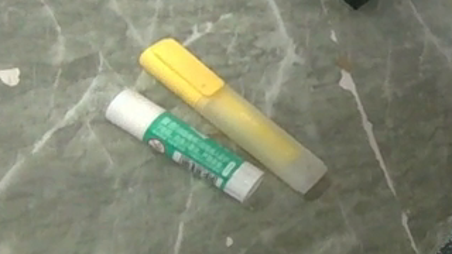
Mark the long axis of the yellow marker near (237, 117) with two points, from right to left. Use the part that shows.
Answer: (316, 182) and (150, 45)
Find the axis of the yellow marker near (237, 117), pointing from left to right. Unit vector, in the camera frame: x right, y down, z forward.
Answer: (0.73, 0.65, -0.21)
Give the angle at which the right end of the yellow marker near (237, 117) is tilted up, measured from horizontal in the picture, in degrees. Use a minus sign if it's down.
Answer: -39
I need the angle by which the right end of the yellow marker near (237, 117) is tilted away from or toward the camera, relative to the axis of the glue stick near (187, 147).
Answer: 0°
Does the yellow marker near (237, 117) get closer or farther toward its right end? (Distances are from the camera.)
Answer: closer
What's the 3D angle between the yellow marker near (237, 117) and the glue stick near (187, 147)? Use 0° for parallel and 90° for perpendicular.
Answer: 6°
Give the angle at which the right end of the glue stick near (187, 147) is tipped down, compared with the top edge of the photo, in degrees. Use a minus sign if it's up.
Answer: 33
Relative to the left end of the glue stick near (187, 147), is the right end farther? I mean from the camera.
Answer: no
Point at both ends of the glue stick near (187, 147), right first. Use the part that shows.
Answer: (254, 190) and (114, 99)
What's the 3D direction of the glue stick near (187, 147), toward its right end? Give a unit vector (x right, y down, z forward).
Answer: (0.80, 0.57, -0.21)
